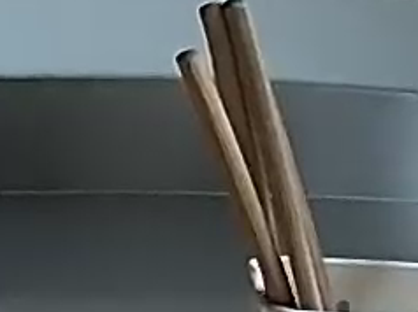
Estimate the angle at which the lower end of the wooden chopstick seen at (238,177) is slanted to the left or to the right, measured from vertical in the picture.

21 degrees right

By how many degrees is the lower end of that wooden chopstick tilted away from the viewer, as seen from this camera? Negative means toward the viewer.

28

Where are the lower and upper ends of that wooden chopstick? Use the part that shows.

(287,306) and (187,50)

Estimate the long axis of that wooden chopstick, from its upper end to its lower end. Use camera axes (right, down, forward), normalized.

(0.33, 0.83, 0.44)

